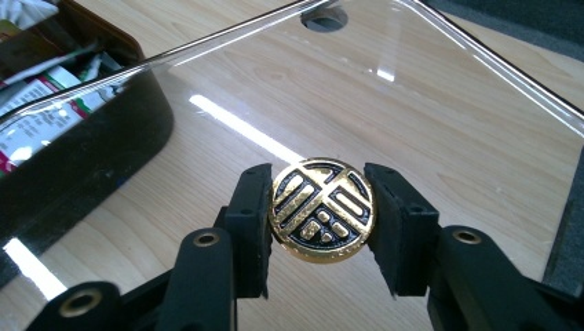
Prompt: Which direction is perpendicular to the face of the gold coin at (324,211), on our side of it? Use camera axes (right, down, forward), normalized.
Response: x=-0.09, y=-0.45, z=-0.89

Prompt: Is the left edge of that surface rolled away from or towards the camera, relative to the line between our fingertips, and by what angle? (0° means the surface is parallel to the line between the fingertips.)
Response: away from the camera by 6 degrees

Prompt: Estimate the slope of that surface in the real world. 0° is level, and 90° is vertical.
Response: 6 degrees

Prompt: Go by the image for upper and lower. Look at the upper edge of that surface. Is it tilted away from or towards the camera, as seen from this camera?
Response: away from the camera

